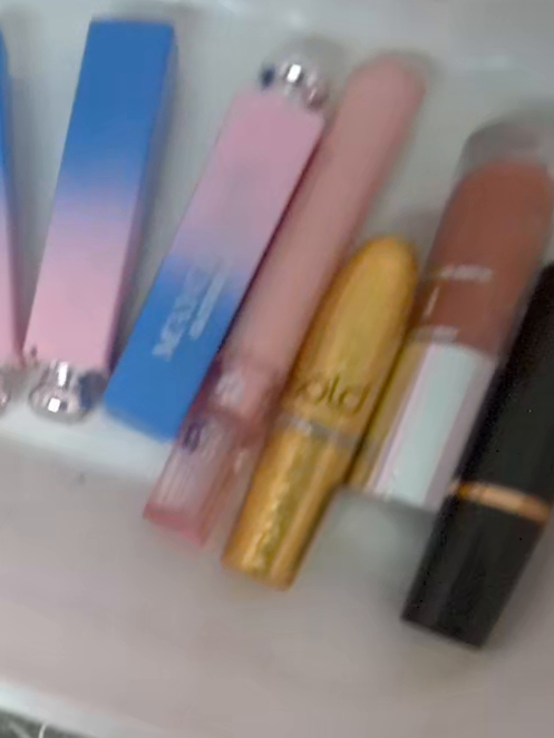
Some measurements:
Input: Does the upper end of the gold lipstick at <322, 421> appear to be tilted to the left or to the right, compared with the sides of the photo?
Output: To the right
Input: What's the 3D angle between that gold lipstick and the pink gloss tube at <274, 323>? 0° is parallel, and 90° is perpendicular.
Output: 6 deg
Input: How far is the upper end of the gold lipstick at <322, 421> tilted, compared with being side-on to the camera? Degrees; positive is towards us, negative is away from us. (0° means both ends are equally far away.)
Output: -6
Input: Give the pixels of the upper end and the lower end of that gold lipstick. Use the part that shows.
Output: <396, 238> and <258, 580>
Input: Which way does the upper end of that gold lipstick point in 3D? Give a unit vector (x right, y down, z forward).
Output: [0.33, -0.93, 0.14]
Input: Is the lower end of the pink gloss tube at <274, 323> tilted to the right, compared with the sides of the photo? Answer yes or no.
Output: No
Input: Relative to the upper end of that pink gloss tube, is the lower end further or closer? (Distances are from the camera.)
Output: Closer
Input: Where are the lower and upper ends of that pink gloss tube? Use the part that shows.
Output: <172, 532> and <404, 56>
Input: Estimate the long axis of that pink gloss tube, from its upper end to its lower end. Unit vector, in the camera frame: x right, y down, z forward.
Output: [-0.42, 0.89, -0.19]
